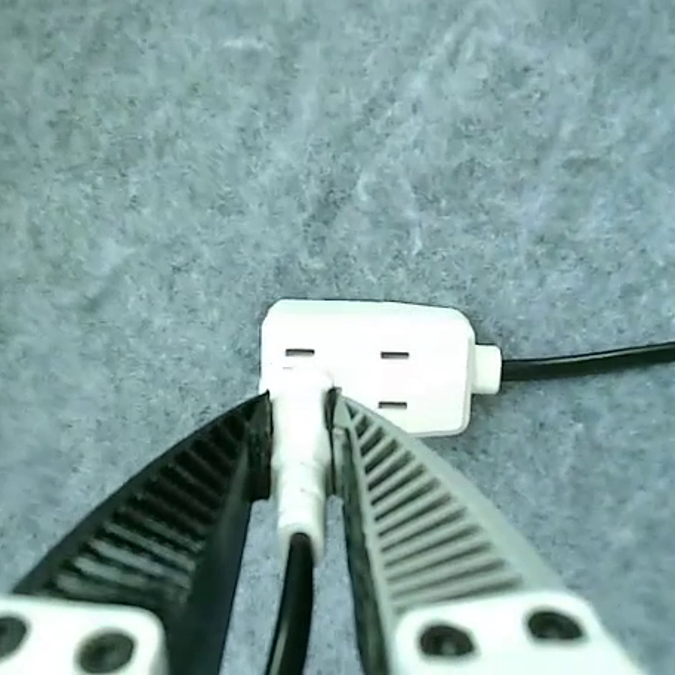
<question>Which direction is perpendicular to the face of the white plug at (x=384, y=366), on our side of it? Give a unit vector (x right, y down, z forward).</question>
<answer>x=0.11, y=0.16, z=-0.98</answer>
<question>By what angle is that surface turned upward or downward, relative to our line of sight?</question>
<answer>Down by 12 degrees.</answer>
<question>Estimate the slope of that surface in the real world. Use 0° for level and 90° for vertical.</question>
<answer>16 degrees.</answer>
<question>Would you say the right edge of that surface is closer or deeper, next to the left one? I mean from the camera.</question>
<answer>Deeper.</answer>
